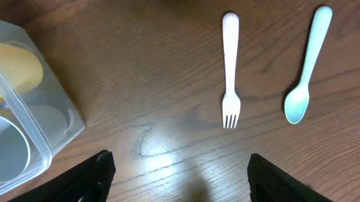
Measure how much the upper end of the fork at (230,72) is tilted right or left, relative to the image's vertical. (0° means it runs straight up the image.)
1° left
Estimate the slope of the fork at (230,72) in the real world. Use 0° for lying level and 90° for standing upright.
1°
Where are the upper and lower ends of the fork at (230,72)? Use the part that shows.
(229,12) and (230,127)
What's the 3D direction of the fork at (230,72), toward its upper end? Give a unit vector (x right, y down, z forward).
[-0.06, -0.98, -0.18]
